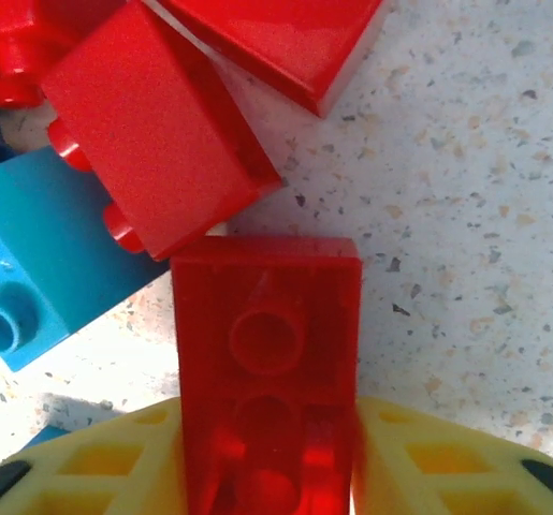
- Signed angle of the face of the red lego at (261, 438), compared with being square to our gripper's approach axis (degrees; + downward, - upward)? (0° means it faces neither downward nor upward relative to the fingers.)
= -14
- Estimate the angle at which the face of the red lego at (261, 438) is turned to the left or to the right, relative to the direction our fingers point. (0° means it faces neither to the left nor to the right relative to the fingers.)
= to the left by 4 degrees
